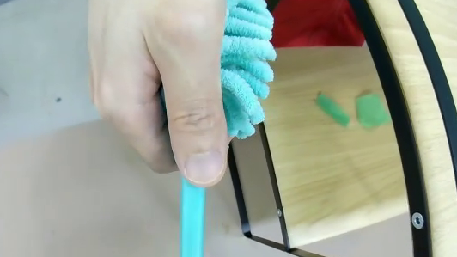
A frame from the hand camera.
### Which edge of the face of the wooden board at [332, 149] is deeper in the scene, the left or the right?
Right

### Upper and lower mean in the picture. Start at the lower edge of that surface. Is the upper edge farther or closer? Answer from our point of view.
Farther

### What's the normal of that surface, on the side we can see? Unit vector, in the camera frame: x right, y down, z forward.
(0.21, -0.24, -0.95)

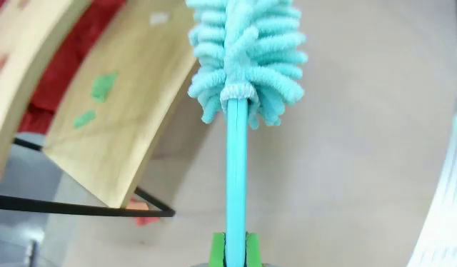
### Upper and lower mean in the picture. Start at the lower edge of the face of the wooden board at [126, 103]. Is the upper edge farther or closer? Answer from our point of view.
Farther

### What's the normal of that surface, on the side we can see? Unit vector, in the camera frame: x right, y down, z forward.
(-0.22, -0.31, -0.93)

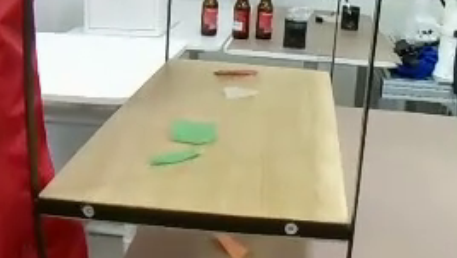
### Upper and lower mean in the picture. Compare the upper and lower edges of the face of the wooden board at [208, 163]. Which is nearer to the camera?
Lower

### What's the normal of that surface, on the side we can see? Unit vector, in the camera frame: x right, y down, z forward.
(0.05, -0.94, -0.33)

